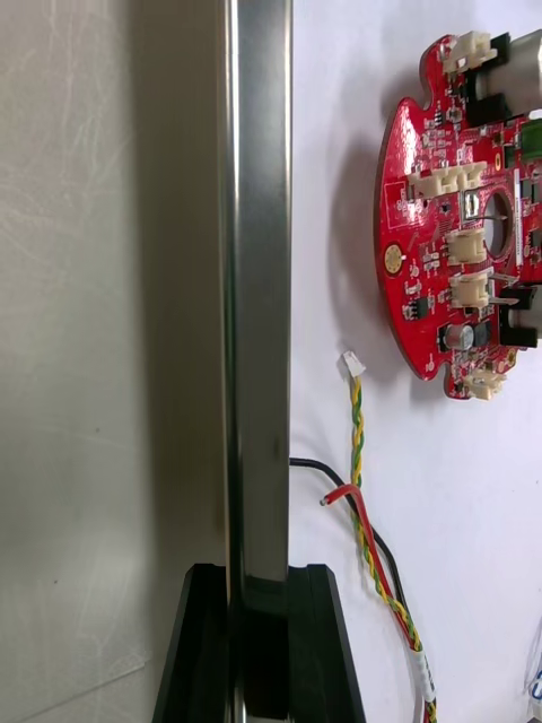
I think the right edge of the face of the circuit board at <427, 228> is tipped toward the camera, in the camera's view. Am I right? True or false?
False.

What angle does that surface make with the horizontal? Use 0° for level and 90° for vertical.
4 deg.

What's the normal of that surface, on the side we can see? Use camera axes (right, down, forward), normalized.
(0.43, 0.15, -0.89)

